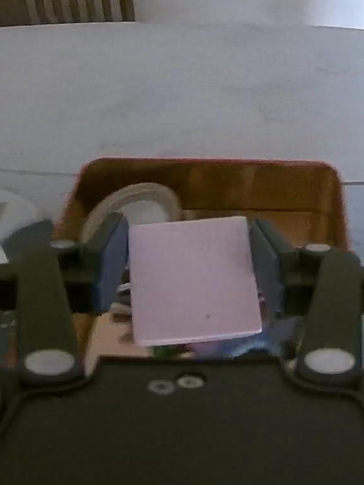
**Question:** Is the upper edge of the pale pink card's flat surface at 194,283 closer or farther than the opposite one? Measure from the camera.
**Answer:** Farther

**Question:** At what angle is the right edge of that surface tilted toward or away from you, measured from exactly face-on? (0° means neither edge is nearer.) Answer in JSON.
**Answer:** {"direction": "toward", "degrees": 5}

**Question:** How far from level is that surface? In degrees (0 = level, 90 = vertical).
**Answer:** 15°

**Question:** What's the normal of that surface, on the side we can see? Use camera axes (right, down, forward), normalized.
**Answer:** (-0.11, -0.35, -0.93)

